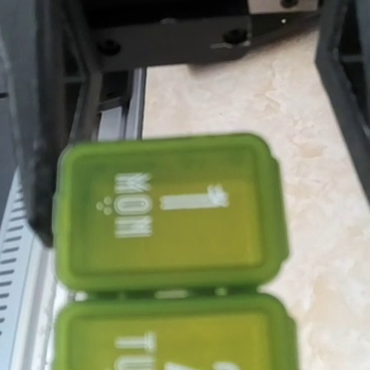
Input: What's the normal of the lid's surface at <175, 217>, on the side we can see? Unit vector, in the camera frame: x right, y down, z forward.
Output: x=-0.03, y=-0.37, z=-0.93
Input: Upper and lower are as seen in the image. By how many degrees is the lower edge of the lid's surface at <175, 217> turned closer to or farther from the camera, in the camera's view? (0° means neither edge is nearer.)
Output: 18 degrees closer.
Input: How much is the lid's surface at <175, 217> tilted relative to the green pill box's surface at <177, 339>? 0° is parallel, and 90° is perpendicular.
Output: 4 degrees.
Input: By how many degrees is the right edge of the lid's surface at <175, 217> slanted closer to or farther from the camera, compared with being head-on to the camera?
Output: 3 degrees closer.
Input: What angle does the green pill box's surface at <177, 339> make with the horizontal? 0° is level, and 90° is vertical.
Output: 21 degrees.
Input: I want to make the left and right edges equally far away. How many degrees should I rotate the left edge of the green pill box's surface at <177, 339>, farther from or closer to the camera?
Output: Turn it 3 degrees closer to the camera.
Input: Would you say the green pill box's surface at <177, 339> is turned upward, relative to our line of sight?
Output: Yep.
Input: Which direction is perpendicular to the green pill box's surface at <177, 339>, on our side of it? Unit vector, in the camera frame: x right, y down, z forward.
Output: x=-0.04, y=-0.44, z=-0.90
